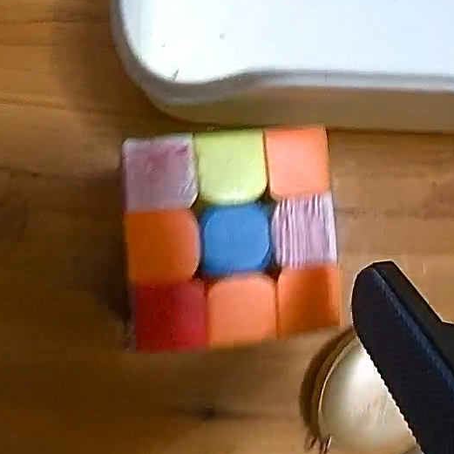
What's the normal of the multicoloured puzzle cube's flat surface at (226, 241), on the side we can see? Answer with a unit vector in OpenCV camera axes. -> [0.17, 0.02, -0.98]
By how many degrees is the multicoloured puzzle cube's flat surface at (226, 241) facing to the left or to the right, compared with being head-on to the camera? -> right by 10°
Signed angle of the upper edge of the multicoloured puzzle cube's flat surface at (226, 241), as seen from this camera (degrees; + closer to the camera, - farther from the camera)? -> 3
